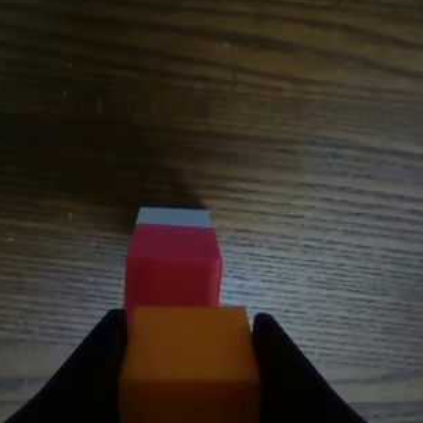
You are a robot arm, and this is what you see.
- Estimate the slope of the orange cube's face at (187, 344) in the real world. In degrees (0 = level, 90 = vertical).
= 75 degrees
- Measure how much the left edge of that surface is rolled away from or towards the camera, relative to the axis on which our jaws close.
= 2 degrees towards the camera
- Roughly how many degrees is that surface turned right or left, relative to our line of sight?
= 2 degrees right
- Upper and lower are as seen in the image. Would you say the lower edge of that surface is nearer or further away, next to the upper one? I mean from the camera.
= nearer
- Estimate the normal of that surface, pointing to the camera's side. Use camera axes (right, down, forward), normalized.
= [0.05, -0.86, -0.50]
